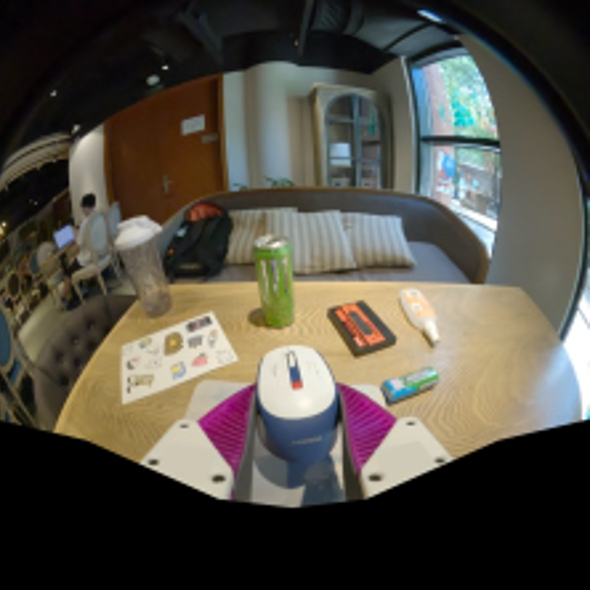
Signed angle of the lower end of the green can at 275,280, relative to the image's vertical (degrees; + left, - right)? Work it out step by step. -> Ends: lower 280,326; upper 271,235
Result: -5
